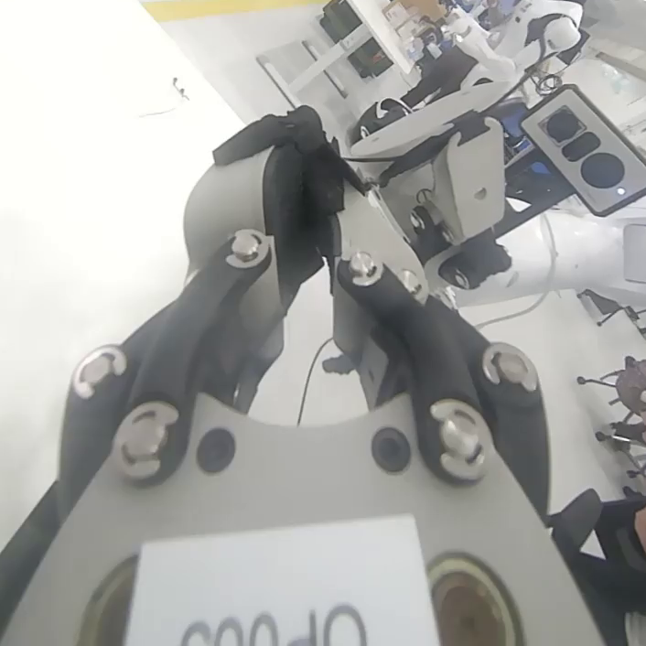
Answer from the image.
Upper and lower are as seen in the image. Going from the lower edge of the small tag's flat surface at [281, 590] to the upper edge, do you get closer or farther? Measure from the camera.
Farther.
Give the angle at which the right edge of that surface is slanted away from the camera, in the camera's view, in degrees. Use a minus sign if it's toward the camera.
-5
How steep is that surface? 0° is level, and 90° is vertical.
49 degrees.
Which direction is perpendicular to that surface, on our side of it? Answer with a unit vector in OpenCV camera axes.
x=-0.02, y=-0.62, z=-0.79
